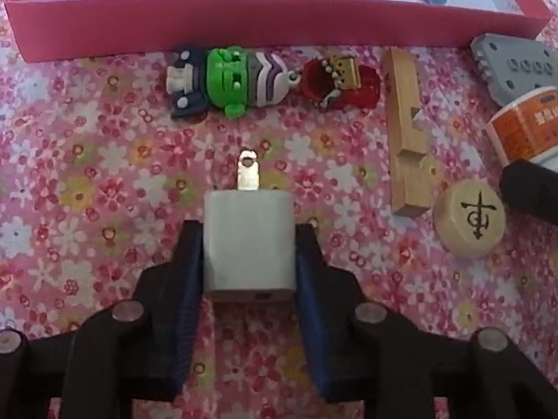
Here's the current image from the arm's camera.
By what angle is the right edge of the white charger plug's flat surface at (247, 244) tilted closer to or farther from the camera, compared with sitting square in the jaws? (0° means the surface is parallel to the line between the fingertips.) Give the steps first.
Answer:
Normal (right, down, forward): x=0.10, y=-0.35, z=-0.93
Line between the fingertips: x=0.99, y=0.00, z=0.10
Result: 0°.
